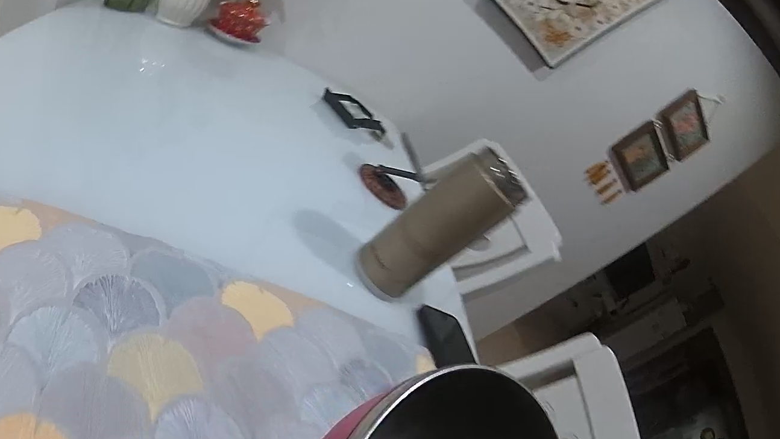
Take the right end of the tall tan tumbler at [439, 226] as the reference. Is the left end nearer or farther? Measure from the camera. farther
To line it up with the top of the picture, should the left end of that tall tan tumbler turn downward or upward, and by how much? turn it 39 degrees up
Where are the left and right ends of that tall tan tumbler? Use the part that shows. [367, 286] and [510, 168]
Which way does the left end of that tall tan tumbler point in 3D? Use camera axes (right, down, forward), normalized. [-0.67, 0.63, 0.39]
